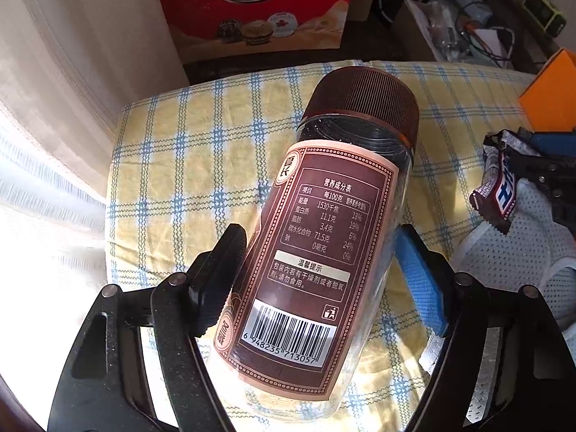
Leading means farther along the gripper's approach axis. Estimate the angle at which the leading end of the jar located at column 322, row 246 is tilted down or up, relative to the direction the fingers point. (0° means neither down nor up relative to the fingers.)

46° up

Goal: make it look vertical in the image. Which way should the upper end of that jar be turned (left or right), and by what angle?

turn it 18° left

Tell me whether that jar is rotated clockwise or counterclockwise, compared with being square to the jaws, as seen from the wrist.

clockwise

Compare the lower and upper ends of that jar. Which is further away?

the upper end

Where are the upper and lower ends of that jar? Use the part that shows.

column 374, row 68 and column 262, row 415

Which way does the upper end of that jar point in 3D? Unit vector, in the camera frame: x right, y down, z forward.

(0.34, -0.91, 0.25)

